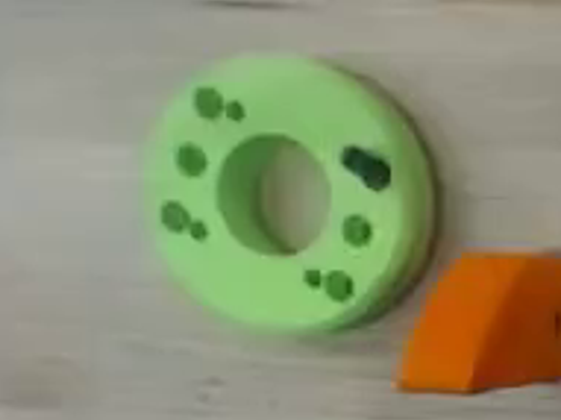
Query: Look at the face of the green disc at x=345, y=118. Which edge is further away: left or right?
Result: the left edge
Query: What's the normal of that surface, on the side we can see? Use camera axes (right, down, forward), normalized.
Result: (-0.52, -0.07, -0.85)
